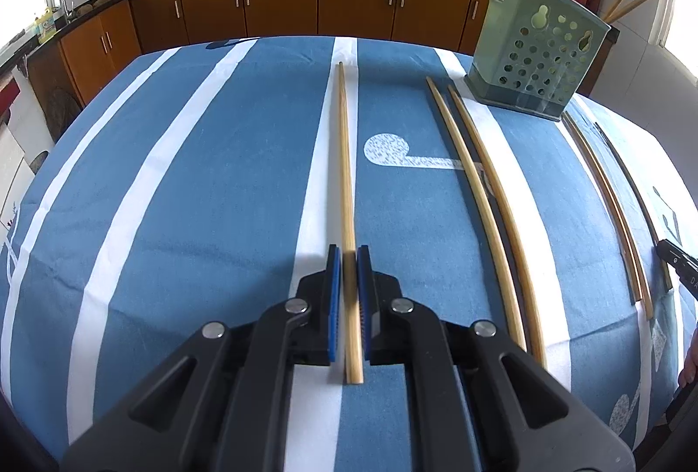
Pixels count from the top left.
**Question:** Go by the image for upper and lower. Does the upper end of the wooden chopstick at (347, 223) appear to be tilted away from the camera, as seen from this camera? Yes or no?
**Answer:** Yes

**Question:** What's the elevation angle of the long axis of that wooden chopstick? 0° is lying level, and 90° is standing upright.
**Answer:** 2°

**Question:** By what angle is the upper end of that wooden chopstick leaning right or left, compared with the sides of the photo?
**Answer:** Left by 3°

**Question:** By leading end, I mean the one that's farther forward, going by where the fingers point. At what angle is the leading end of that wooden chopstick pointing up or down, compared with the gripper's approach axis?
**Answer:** Up by 35°

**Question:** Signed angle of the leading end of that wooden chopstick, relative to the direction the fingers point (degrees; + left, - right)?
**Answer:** 3

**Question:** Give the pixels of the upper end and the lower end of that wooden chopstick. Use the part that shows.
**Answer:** (340, 62) and (355, 384)

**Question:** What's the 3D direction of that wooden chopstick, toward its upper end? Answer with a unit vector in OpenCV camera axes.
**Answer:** x=-0.04, y=-0.87, z=0.50

